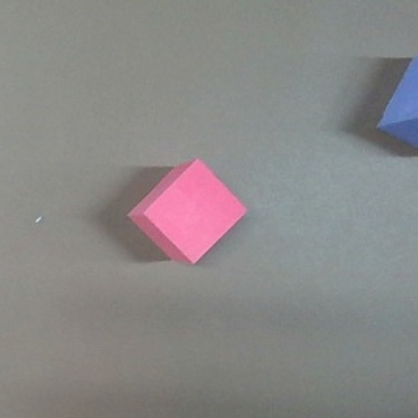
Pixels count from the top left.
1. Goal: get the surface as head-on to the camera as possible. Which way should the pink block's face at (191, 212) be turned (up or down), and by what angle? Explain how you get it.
Normal (right, down, forward): (0.31, -0.04, -0.95)
Result: Turn it 2° down
